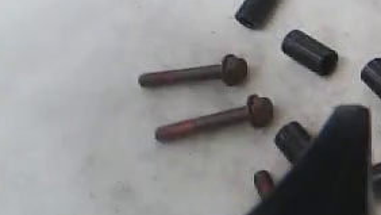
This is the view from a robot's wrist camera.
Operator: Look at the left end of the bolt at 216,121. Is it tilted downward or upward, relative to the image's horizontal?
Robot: downward
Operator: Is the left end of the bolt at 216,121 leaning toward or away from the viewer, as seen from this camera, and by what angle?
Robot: away from the viewer by 29°
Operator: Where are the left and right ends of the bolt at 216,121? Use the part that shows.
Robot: 155,136 and 272,107
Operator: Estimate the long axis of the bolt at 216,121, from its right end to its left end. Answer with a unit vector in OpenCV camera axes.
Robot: x=-0.84, y=0.19, z=0.51
